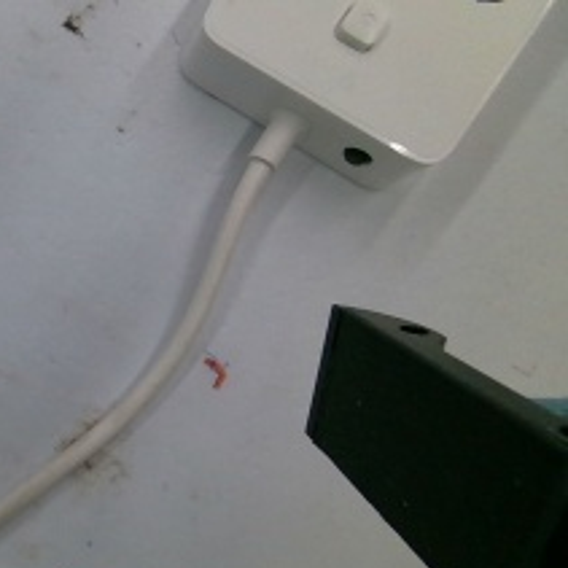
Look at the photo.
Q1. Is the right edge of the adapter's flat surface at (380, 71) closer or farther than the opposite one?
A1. Farther.

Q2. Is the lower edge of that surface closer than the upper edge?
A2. Yep.

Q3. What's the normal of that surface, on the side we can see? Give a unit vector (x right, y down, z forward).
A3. (0.36, -0.08, -0.93)

